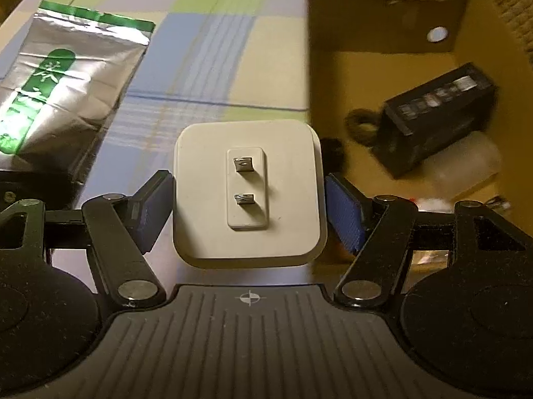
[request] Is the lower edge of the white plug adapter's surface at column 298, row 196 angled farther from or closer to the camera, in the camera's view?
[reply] closer to the camera
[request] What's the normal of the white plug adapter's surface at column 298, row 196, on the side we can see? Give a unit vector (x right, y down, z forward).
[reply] x=0.01, y=-0.20, z=-0.98
